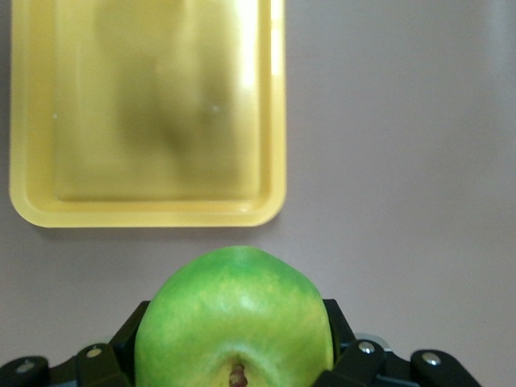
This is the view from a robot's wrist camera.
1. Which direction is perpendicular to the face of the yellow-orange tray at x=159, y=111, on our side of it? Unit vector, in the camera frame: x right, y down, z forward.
x=0.05, y=-0.04, z=-1.00
